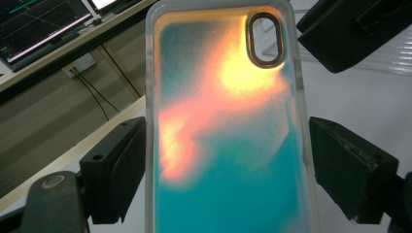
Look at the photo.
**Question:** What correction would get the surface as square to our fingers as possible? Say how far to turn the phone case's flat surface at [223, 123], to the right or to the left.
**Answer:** 0 degrees.

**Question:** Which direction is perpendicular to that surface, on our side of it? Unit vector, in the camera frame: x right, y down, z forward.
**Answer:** (0.00, -0.16, -0.99)

